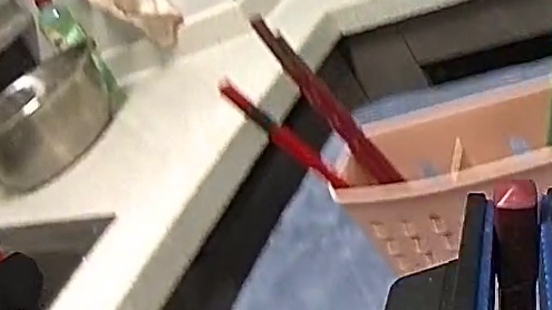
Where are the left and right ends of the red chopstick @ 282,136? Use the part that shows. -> 219,83 and 345,188
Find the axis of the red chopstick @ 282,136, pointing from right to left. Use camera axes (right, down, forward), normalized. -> (-0.76, -0.60, -0.23)
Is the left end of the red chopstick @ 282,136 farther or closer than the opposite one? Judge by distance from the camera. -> Closer.
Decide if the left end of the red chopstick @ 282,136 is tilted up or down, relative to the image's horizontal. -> Up.
